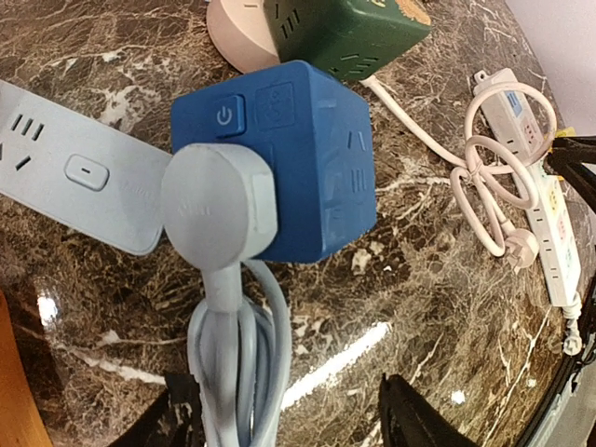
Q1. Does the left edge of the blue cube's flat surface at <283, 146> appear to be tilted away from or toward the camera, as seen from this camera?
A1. away

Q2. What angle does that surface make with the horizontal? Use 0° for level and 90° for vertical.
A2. 52°

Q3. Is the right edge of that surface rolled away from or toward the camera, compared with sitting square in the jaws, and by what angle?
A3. 25° toward

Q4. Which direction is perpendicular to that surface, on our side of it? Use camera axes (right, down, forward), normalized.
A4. (-0.40, 0.14, -0.90)

